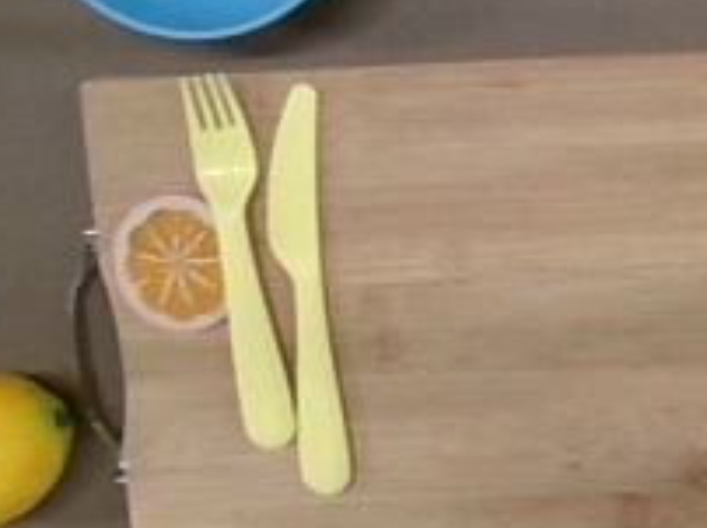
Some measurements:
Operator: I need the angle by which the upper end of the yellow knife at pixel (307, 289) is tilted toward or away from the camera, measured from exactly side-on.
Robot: toward by 10 deg
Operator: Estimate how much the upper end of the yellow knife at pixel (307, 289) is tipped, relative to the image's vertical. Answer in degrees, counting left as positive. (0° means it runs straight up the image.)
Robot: 7
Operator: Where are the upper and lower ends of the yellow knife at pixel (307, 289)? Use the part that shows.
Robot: (283, 86) and (332, 494)
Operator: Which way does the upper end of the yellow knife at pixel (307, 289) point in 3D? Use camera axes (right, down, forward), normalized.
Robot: [-0.11, -0.98, -0.15]
